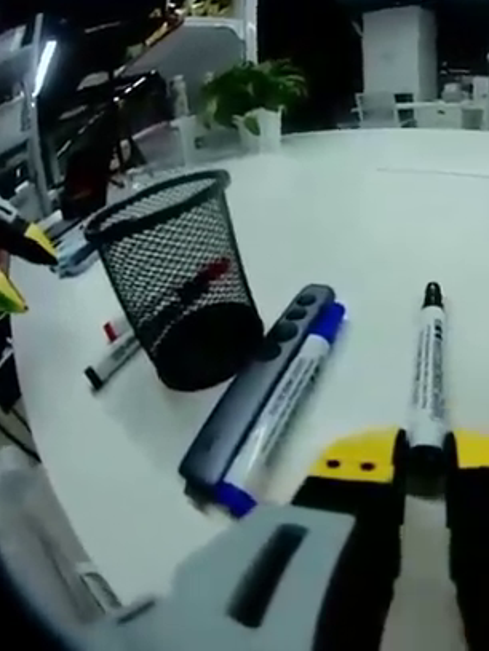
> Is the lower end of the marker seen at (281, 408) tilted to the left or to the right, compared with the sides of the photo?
Left.
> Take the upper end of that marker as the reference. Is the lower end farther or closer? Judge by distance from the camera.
Closer.
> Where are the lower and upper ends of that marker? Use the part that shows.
(227, 512) and (341, 304)
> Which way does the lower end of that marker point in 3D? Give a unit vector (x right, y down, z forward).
(-0.56, 0.63, -0.54)
